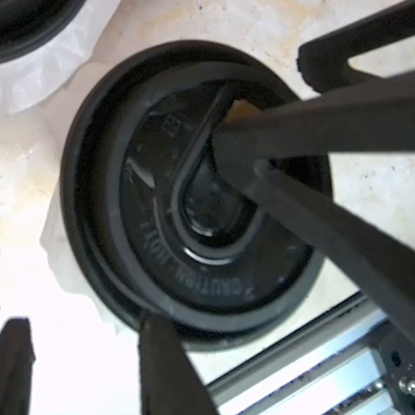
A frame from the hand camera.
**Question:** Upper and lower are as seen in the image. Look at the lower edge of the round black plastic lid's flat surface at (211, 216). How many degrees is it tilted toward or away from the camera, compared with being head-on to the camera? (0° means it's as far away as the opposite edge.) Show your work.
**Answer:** Normal (right, down, forward): x=0.47, y=0.05, z=-0.88
Result: away by 4 deg

